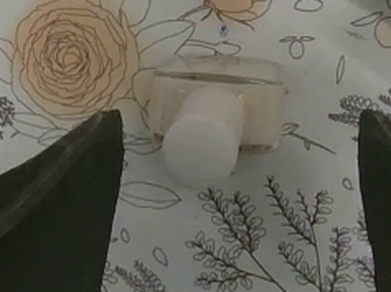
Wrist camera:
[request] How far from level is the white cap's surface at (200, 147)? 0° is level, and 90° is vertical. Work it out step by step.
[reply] Normal (right, down, forward): [-0.14, 0.29, -0.95]
Up: [-0.15, 0.27, -0.95]
Result: 1°
